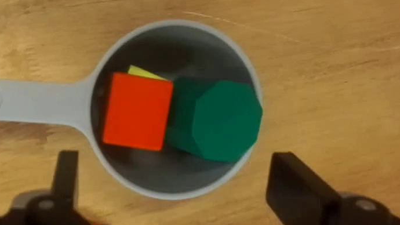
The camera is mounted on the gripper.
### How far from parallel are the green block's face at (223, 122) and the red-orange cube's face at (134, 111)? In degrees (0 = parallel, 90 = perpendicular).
3 degrees

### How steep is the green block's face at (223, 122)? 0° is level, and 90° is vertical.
5 degrees

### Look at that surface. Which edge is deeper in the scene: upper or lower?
Lower

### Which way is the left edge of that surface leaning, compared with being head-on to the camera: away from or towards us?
Towards

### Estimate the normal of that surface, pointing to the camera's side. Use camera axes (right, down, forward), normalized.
x=0.33, y=0.15, z=-0.93

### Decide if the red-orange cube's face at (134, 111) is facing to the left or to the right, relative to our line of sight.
Right

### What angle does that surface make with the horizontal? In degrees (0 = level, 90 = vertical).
3 degrees

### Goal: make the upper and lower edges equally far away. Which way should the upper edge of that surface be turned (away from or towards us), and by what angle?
Turn it 6 degrees away from us

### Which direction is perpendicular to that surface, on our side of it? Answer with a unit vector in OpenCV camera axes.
x=0.31, y=0.11, z=-0.94

